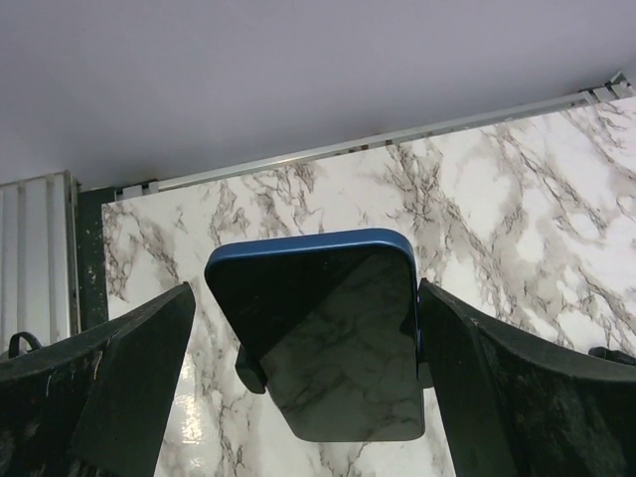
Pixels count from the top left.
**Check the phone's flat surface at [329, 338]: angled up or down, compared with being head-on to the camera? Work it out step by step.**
Normal (right, down, forward): (-0.05, 0.63, -0.77)
Result: Down.

